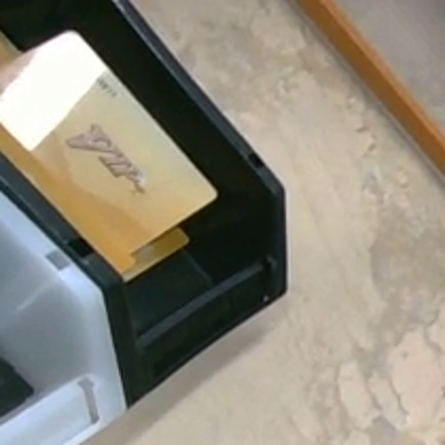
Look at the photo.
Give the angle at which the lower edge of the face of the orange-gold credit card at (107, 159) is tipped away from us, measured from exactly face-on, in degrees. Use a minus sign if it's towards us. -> -15
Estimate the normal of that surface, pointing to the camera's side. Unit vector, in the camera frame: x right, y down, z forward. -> [0.12, -0.21, -0.97]
